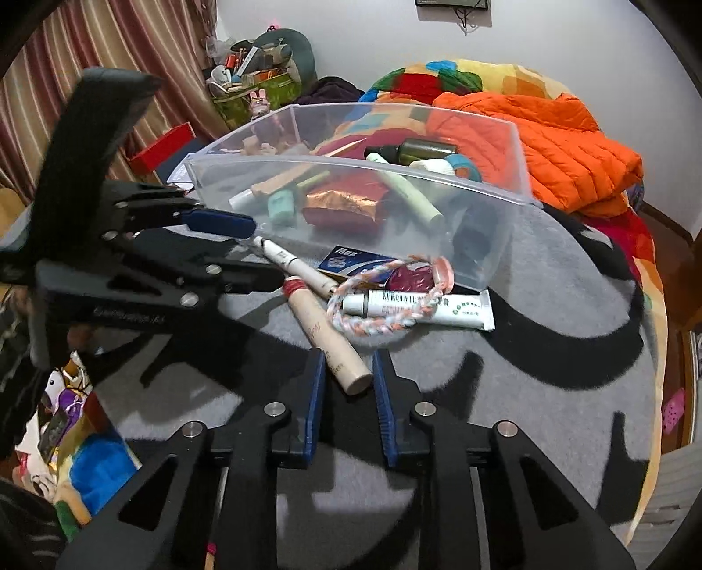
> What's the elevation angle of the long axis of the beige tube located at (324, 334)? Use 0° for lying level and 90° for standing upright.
4°.
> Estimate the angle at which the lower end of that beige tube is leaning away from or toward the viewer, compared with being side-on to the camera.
39° toward.
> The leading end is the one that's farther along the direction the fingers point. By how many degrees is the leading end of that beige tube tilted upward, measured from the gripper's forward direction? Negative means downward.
26
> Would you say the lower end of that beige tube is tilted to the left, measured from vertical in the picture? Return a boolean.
False
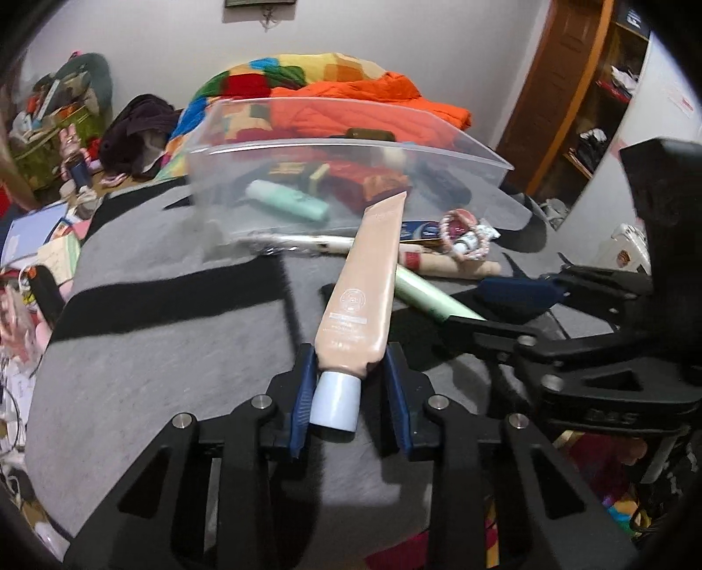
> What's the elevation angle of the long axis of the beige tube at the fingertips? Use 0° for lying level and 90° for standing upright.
2°.
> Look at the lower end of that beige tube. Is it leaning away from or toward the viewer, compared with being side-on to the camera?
Toward.
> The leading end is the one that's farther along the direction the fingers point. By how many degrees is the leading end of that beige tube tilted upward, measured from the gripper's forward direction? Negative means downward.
33
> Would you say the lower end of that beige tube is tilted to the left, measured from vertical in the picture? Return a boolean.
True
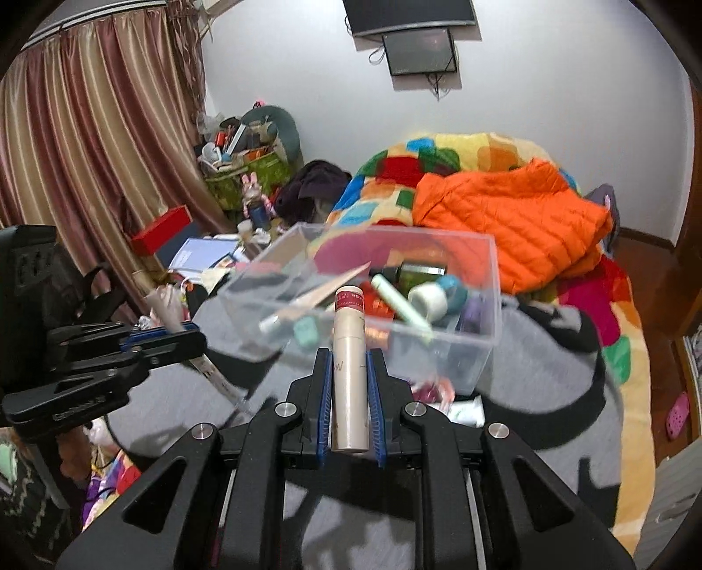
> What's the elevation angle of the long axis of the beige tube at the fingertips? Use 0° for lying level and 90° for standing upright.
9°.
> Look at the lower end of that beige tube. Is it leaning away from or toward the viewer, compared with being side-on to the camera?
Toward.
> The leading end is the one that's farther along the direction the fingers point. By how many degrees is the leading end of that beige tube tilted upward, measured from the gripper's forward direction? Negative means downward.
30
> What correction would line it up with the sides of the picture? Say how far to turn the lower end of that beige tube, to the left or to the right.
Turn it 1° left.
